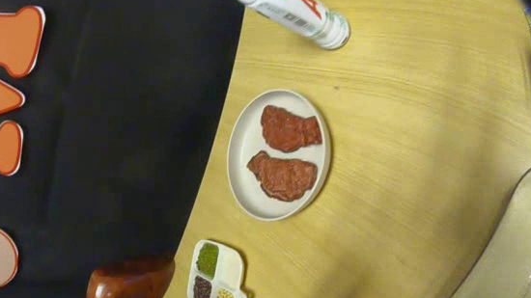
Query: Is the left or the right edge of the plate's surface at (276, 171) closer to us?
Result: Right.
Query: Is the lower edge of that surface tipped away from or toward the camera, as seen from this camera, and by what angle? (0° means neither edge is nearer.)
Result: 5 degrees toward.
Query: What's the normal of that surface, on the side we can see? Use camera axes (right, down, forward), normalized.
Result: [-0.71, -0.11, -0.69]
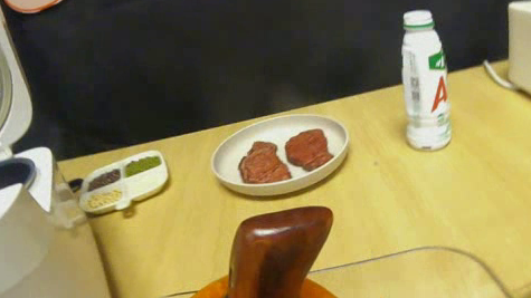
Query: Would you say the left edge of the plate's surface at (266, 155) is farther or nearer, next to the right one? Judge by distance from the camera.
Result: Farther.
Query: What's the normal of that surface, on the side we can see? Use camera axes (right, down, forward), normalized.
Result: [-0.26, -0.84, -0.48]
